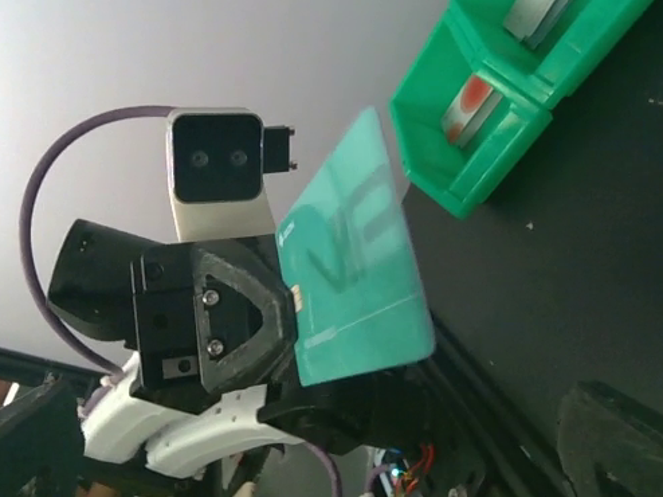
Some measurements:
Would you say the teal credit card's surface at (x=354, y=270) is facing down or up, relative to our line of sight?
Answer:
down
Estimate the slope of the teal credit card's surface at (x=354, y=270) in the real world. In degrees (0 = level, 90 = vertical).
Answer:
23 degrees
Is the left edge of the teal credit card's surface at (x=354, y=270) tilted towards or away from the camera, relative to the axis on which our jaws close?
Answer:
away
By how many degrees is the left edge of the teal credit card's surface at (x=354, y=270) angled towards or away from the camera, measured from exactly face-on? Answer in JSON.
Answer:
{"direction": "away", "degrees": 65}
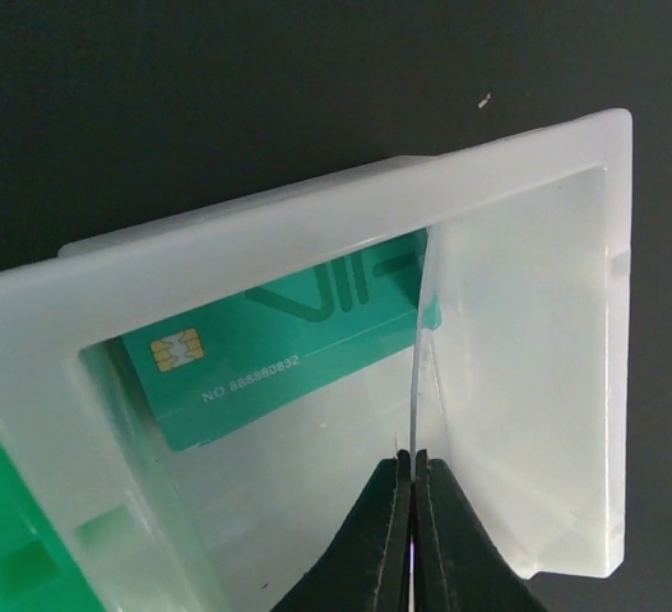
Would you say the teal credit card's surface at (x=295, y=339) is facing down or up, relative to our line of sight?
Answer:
down
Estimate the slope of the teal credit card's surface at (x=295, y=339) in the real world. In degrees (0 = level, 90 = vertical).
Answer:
2 degrees
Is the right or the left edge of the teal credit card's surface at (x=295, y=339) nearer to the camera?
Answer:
left
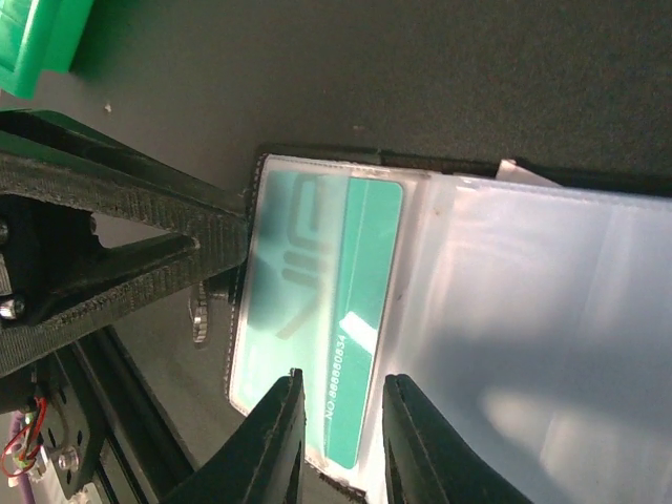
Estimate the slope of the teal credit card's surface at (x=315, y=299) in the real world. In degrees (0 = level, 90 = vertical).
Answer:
1 degree
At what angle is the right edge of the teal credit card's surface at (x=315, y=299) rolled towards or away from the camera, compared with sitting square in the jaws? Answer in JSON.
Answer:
{"direction": "towards", "degrees": 39}
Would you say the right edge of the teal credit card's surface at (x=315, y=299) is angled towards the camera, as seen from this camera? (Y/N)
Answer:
Y
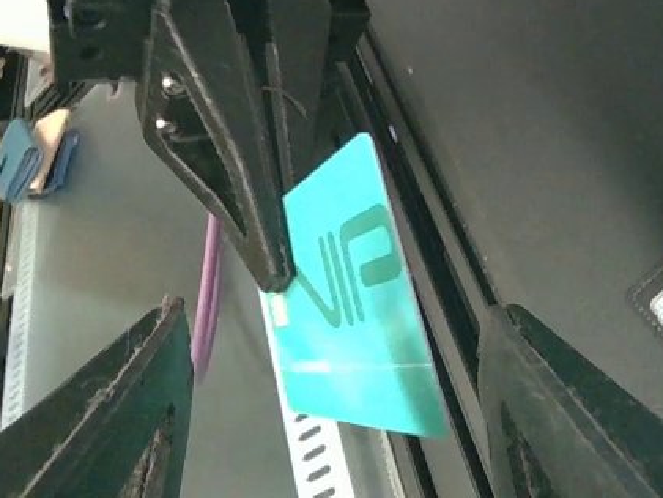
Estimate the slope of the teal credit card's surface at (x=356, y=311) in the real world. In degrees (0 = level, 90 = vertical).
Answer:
30 degrees
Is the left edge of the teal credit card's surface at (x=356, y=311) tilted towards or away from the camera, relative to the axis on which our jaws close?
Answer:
away
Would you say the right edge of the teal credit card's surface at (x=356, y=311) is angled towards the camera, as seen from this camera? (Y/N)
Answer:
Y
